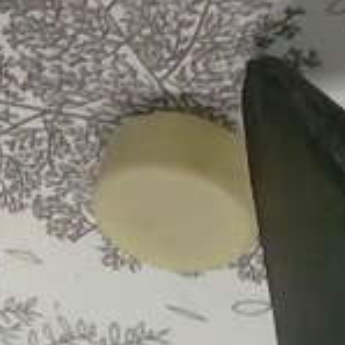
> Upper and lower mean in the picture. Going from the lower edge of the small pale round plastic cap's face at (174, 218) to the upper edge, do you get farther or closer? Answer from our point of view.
Closer
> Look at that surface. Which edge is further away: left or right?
Left
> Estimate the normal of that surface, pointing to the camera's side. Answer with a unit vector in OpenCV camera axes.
[-0.26, 0.71, -0.65]
